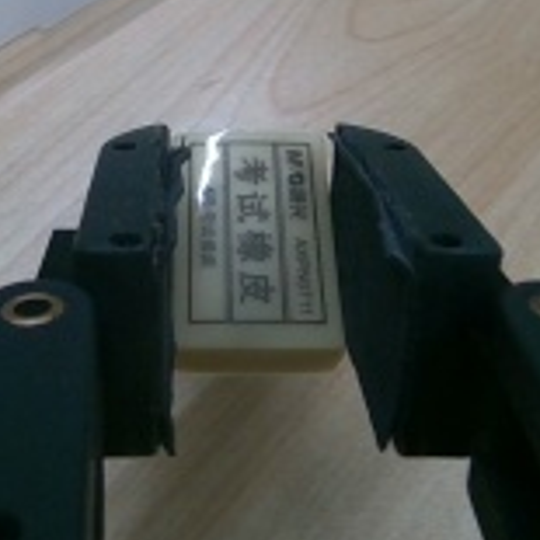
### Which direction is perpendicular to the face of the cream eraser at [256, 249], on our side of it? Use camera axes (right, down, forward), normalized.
(0.11, -0.47, -0.88)

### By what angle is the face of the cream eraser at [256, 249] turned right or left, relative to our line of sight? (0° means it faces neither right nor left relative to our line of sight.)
Right by 6°.

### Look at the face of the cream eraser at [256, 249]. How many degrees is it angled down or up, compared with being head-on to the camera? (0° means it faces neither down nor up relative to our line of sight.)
Up by 30°.

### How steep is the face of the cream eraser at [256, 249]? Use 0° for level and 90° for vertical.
2°.

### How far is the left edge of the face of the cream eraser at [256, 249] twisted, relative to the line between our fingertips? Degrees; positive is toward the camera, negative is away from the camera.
0

